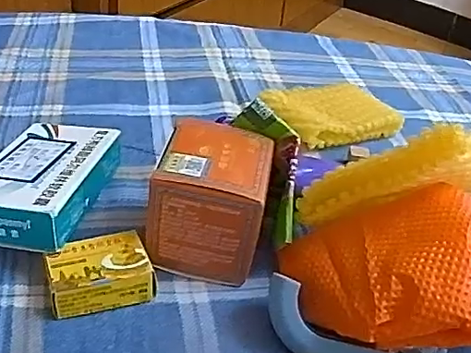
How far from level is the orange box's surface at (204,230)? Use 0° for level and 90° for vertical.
90 degrees
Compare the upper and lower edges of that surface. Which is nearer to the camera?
upper
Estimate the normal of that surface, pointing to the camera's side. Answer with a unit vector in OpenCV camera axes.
(-0.13, 0.57, -0.81)
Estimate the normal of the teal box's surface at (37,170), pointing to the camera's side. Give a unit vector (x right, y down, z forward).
(0.07, -0.89, -0.44)
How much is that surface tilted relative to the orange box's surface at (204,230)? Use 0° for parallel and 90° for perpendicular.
81 degrees
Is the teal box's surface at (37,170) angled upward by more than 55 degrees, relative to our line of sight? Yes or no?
yes
